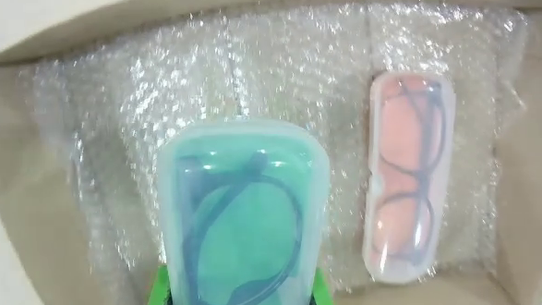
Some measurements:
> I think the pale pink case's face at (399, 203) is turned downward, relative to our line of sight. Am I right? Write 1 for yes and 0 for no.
1
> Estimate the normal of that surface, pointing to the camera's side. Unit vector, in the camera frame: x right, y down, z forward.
(-0.05, 0.28, -0.96)
